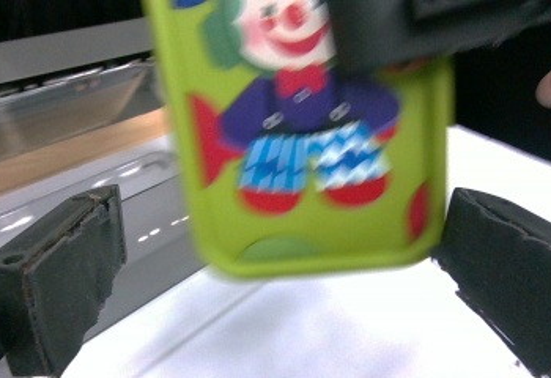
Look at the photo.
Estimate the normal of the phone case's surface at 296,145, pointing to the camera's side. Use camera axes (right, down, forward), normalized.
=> (-0.02, 0.22, -0.98)
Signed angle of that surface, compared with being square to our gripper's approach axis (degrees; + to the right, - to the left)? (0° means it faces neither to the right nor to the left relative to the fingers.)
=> -5
